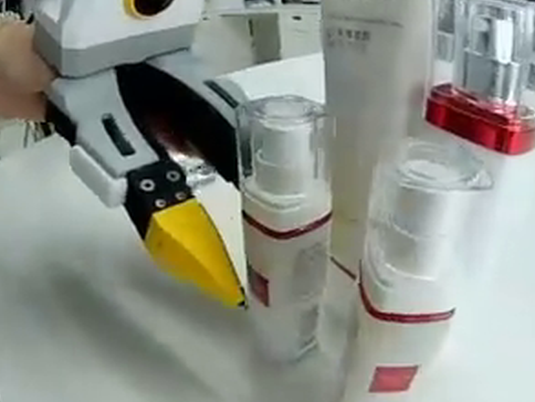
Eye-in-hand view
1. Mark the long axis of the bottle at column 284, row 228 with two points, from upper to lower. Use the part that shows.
column 281, row 96 and column 282, row 360
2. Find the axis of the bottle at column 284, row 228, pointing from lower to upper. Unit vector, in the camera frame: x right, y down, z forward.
x=-0.03, y=-0.90, z=-0.44
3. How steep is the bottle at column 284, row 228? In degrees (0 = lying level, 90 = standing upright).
86 degrees
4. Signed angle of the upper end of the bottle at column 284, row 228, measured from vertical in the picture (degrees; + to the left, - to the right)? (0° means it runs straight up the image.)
0
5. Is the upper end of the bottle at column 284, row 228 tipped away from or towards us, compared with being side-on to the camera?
Towards us
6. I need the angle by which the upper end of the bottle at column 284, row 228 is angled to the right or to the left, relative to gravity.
To the right by 1 degree
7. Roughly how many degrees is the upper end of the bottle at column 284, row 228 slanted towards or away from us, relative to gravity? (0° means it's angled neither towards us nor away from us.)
Away from us by 4 degrees
